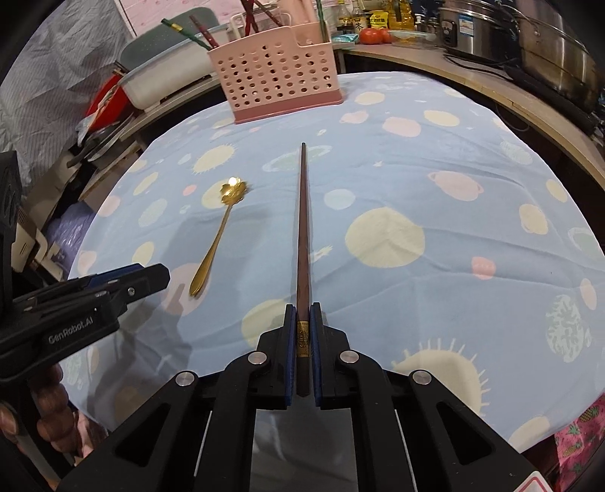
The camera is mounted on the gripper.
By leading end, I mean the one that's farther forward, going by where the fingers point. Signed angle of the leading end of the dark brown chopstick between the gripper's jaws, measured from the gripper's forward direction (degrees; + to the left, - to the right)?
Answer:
0
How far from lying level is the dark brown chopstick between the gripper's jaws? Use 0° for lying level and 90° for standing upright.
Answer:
4 degrees
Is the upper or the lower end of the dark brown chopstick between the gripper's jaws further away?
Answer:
the upper end
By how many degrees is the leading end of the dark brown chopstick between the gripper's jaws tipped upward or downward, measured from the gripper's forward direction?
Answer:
36 degrees upward
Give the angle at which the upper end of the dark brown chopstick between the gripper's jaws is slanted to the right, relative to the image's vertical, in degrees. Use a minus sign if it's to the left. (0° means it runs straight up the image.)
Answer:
0
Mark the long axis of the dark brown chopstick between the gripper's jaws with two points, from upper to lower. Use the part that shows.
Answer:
(303,142) and (303,396)
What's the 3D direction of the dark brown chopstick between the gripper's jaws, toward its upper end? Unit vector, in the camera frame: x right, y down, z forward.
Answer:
x=0.00, y=-0.75, z=0.66
